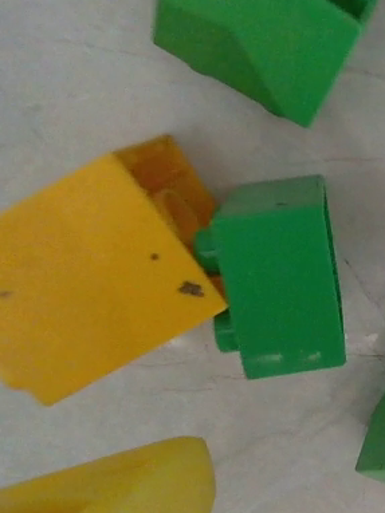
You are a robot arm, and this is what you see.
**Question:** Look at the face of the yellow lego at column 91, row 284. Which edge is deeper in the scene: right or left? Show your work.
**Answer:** Normal (right, down, forward): (-0.22, 0.32, -0.92)
Result: the left edge

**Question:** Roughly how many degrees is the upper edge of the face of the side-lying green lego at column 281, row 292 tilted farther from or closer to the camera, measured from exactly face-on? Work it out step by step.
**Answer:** Normal (right, down, forward): (-0.22, 0.30, -0.93)
Result: closer to the camera by 21°

